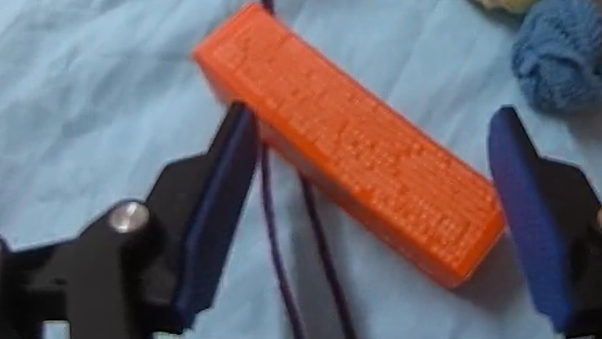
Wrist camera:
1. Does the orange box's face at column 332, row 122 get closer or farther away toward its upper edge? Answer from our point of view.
farther away
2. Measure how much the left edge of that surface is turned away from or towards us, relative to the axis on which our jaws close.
1 degree away
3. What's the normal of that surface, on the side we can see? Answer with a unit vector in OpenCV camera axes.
[-0.12, -0.30, -0.95]
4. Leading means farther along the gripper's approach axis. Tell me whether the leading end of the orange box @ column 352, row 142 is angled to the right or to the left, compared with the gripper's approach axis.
left
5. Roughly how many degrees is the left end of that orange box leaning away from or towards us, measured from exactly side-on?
17 degrees away
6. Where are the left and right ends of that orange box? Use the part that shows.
column 223, row 19 and column 486, row 257
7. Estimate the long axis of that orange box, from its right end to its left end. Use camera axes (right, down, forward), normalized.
[-0.68, -0.68, 0.29]
